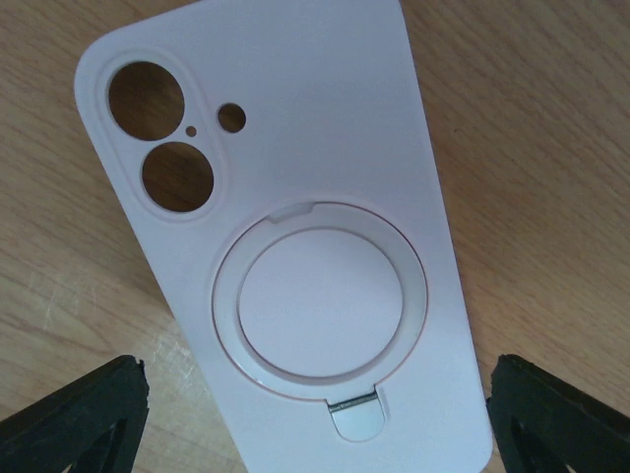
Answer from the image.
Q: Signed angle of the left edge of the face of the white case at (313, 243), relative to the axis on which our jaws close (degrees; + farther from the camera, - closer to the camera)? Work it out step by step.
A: Normal (right, down, forward): (0.10, 0.26, -0.96)
Line between the fingertips: (1.00, -0.01, -0.01)
Result: -6
